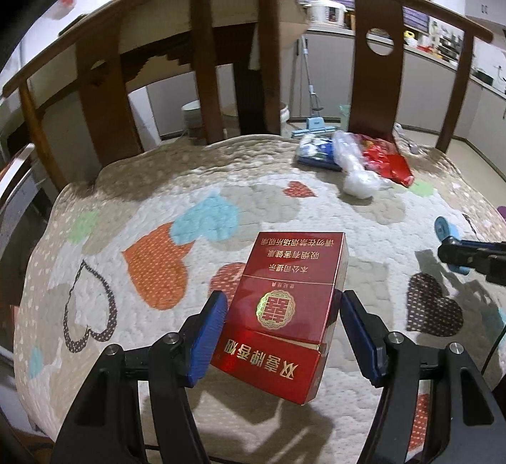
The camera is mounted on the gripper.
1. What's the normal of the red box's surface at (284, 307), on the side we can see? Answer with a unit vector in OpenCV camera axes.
[-0.43, -0.62, -0.65]
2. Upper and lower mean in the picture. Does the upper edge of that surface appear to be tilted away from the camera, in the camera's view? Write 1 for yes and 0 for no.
1
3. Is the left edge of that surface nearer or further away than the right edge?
further away
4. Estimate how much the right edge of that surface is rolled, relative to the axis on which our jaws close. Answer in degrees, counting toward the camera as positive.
20
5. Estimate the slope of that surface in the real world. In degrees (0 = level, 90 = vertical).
19°
